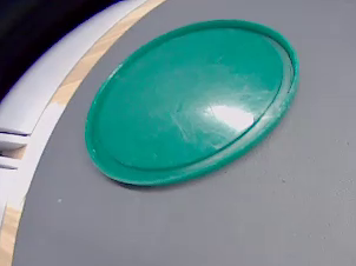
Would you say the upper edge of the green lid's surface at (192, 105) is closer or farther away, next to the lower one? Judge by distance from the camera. farther away
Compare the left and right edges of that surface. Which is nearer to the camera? the right edge
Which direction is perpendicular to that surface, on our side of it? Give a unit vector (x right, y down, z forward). (-0.38, -0.37, -0.85)
